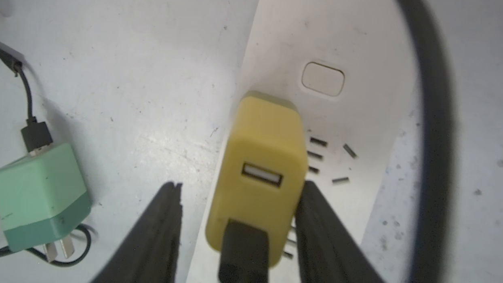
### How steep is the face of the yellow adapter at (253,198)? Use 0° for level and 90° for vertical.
4 degrees

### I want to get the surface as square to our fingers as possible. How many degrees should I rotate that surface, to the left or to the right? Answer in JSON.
{"turn": "right", "degrees": 7}

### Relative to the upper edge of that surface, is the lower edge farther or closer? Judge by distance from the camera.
Farther

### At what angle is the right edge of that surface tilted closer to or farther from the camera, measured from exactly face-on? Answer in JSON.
{"direction": "closer", "degrees": 5}

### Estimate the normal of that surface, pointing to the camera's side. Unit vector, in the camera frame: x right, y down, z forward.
(-0.08, 0.32, -0.95)

